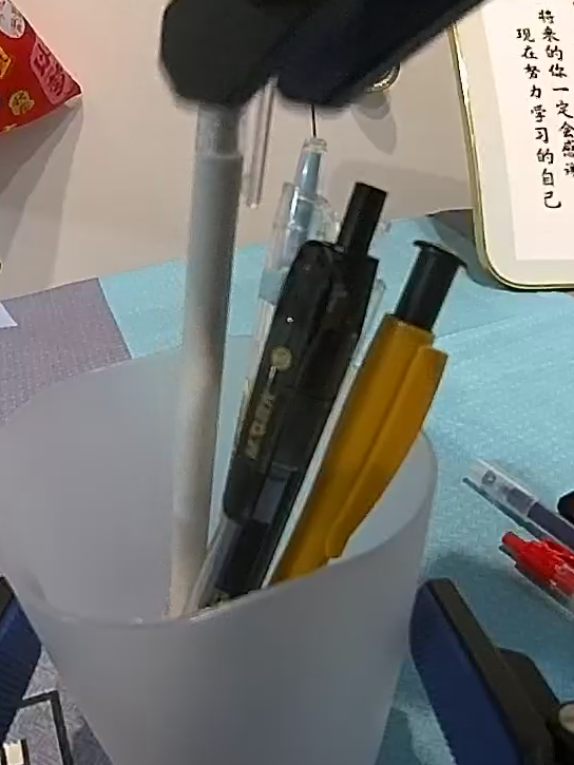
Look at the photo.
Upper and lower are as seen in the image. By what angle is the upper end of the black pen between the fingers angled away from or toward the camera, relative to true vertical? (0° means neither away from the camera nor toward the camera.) away from the camera by 17°
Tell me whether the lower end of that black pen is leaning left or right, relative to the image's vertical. left
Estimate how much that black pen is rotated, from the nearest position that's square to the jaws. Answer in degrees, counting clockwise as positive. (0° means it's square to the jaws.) 15
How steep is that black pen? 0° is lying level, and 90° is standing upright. 64°
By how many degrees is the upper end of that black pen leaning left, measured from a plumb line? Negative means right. -21
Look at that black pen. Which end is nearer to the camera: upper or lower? the upper end
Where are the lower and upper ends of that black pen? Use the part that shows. (220, 616) and (361, 182)
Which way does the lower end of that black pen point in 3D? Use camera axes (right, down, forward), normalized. [-0.30, 0.92, 0.25]
